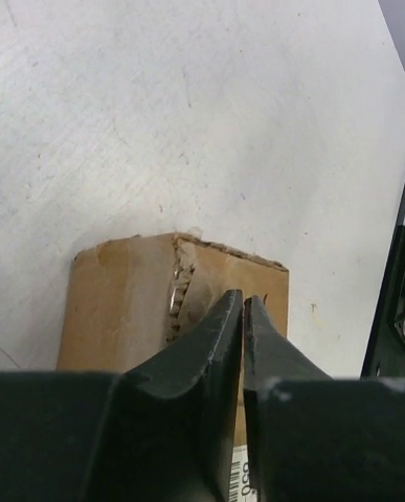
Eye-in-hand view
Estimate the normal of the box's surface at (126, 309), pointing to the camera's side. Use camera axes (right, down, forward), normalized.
[-0.68, -0.25, -0.69]
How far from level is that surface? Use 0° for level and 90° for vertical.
86°
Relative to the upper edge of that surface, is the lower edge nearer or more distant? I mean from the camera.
Nearer
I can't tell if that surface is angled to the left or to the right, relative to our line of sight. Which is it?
Left
